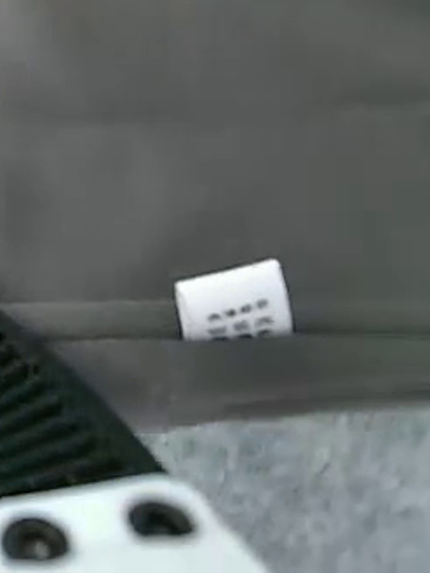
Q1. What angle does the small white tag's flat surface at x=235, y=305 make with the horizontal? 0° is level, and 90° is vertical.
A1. 7 degrees

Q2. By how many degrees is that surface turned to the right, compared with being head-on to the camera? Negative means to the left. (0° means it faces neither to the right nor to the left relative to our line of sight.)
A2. 22

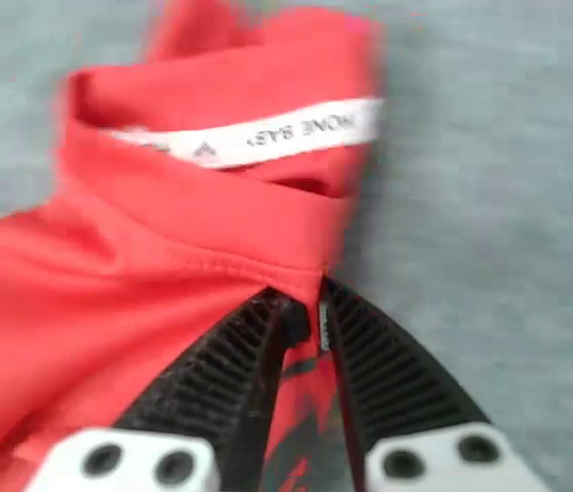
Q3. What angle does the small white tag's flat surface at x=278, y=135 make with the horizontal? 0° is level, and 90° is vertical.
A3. 2 degrees

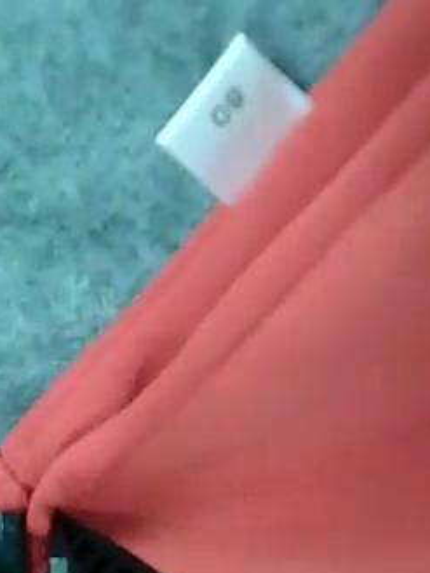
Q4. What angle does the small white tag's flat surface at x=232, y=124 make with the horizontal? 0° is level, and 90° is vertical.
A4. 1 degree

